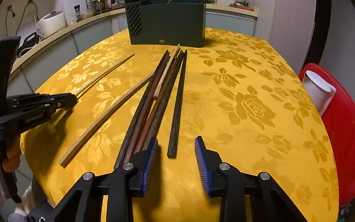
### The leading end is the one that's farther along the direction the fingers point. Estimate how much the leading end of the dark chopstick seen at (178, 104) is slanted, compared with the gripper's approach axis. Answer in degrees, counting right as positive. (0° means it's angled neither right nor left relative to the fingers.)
7

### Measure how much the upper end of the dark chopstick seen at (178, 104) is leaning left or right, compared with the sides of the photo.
Right by 8°

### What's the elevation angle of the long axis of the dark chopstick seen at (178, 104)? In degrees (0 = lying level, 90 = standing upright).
0°

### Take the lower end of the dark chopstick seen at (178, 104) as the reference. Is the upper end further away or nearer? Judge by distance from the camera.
Further away

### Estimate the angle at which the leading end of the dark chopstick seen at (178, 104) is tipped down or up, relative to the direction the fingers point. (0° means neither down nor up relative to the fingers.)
Up by 30°

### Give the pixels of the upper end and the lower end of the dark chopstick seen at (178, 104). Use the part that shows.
(185, 50) and (171, 158)

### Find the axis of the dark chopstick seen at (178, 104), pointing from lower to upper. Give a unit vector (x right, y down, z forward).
x=0.10, y=-0.72, z=0.69

